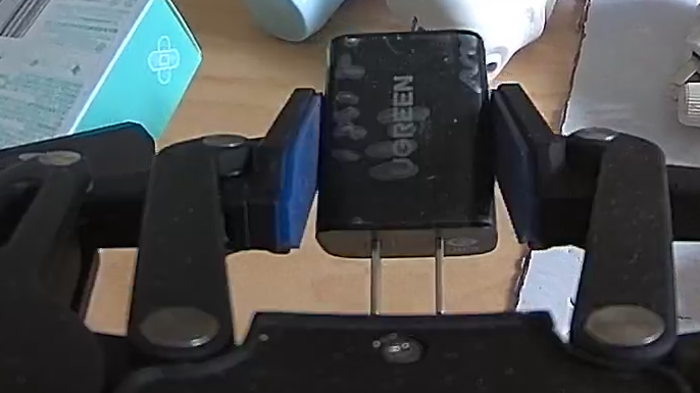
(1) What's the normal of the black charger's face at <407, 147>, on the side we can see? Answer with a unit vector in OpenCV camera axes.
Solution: (-0.15, -0.42, -0.90)
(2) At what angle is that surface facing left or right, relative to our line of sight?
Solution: left by 6 deg
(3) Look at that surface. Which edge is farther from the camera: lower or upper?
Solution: the upper edge
